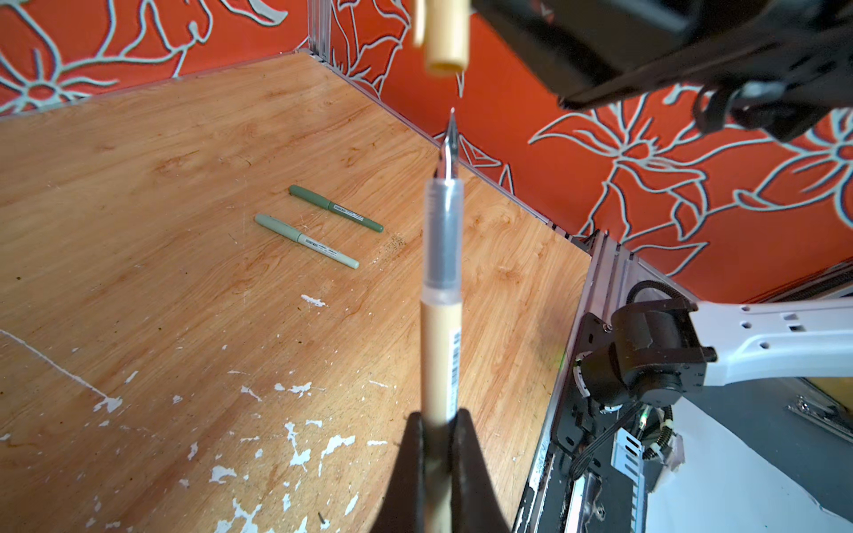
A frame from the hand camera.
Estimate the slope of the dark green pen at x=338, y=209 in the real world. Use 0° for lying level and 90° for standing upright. 2°
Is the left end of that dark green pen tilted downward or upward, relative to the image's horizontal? up
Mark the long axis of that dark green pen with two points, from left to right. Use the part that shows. x=289, y=187 and x=383, y=230
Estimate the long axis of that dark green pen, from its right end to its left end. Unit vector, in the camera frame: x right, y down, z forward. [-0.92, -0.39, -0.09]
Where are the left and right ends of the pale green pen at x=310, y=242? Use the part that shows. x=256, y=215 and x=358, y=266
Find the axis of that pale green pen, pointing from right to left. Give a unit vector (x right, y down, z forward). [-0.90, -0.43, -0.07]
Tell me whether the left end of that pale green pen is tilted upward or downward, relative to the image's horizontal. up
